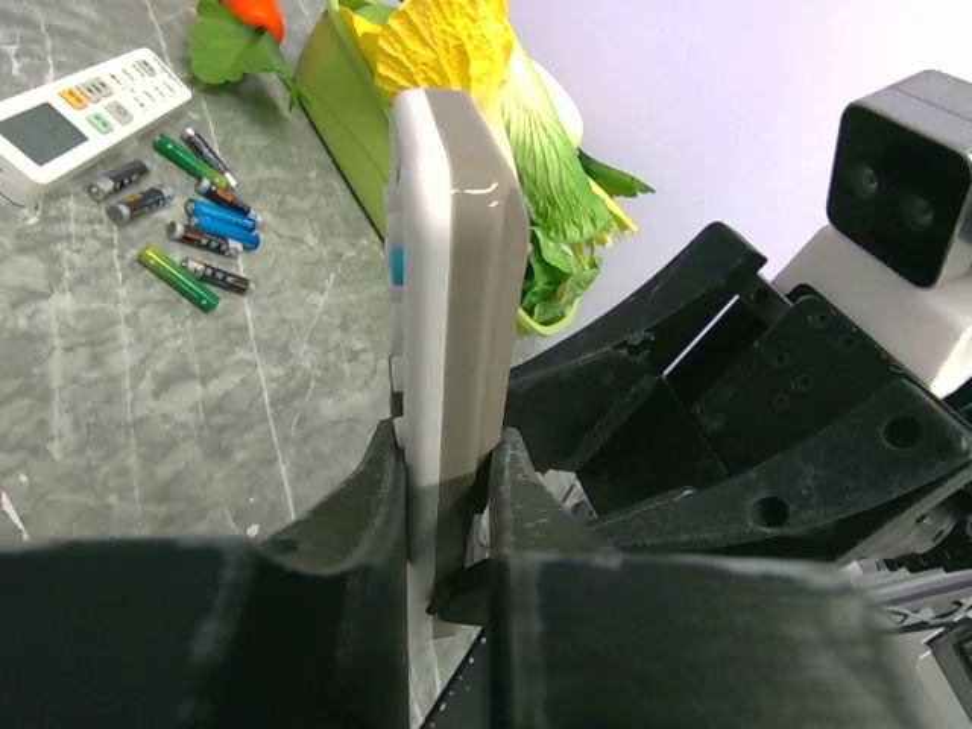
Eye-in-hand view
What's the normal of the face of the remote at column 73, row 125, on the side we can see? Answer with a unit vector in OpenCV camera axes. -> (0.80, -0.43, -0.42)
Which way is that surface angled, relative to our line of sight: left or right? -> right
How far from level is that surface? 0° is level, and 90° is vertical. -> 1 deg
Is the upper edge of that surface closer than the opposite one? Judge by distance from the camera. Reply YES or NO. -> NO
